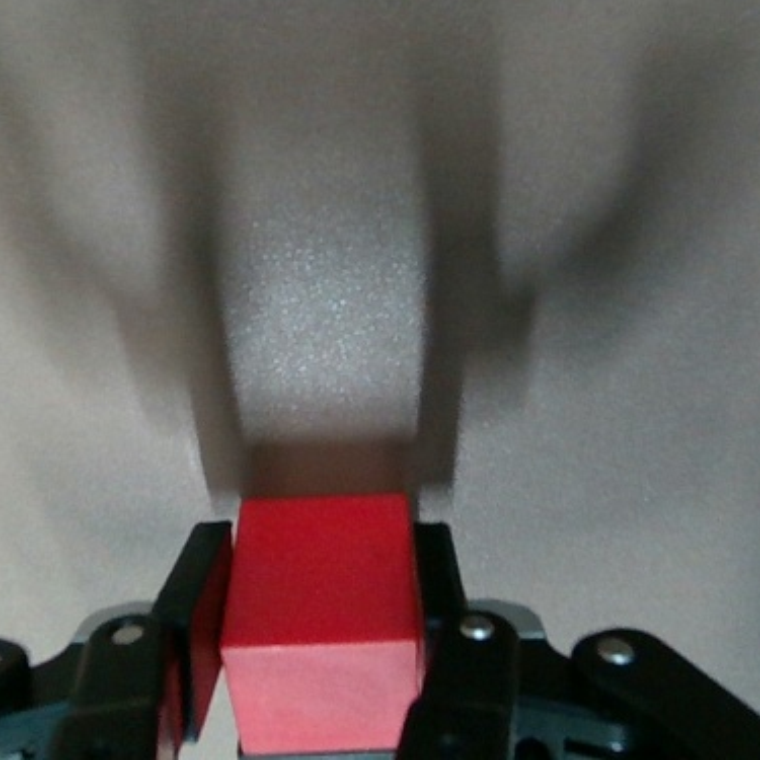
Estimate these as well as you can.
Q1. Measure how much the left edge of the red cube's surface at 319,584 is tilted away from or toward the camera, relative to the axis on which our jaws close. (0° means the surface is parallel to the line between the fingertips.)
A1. 0 degrees

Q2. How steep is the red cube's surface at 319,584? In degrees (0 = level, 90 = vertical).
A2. 83 degrees

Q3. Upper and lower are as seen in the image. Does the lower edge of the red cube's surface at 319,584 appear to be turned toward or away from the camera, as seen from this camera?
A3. toward the camera

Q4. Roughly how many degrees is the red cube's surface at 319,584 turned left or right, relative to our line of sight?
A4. 4 degrees left

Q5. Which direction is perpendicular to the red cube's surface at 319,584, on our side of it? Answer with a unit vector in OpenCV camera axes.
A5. x=-0.01, y=-0.86, z=-0.51

